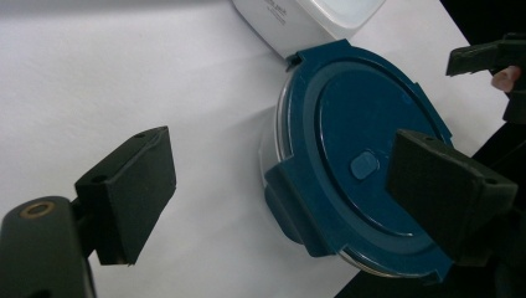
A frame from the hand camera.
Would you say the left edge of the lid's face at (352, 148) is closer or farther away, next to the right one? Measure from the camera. closer
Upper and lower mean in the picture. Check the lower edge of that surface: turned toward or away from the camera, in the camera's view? toward
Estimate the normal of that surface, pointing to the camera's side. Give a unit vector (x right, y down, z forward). x=0.43, y=-0.35, z=-0.83
